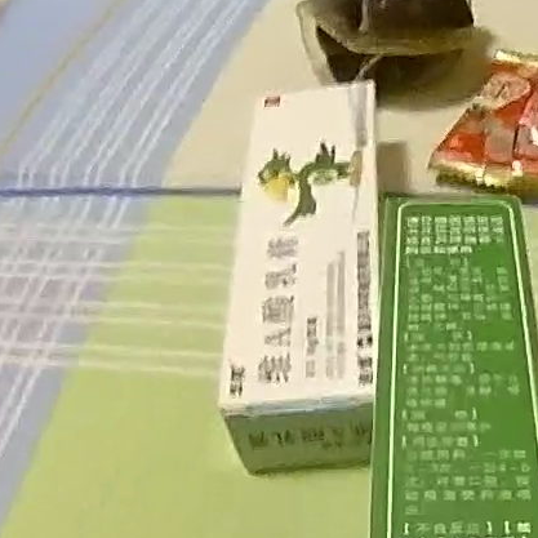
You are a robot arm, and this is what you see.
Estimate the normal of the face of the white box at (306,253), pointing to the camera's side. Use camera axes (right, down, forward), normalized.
x=-0.19, y=-0.70, z=-0.69
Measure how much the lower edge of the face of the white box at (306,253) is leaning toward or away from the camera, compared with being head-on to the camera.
toward the camera by 46°
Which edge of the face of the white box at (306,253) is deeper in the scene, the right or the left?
the left edge
